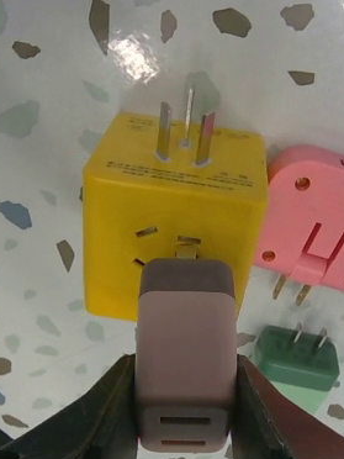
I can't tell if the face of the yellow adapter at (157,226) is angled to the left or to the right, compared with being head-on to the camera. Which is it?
Left.
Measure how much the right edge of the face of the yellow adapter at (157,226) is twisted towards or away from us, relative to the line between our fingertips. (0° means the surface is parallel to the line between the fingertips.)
Towards by 4°.
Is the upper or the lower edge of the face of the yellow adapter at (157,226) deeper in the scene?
Lower.
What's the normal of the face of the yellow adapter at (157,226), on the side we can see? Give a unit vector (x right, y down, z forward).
(-0.11, 0.49, -0.87)
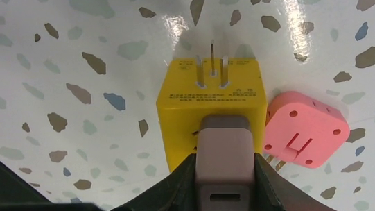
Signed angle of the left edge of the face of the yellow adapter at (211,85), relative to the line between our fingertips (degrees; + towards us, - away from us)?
2
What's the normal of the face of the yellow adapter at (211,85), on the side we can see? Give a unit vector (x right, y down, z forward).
(-0.07, -0.78, -0.63)
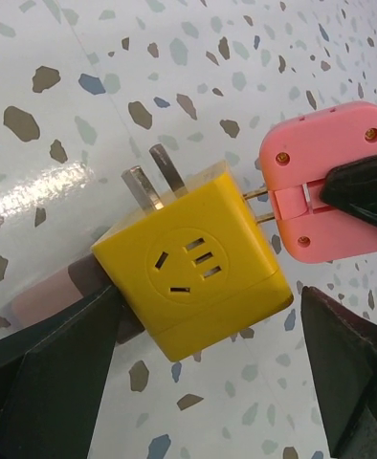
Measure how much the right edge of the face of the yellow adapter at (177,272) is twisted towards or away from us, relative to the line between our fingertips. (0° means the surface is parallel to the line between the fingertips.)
0°.
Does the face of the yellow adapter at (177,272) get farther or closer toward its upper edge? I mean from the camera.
Closer.
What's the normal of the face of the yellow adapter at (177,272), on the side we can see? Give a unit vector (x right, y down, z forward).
(-0.08, 0.26, -0.96)
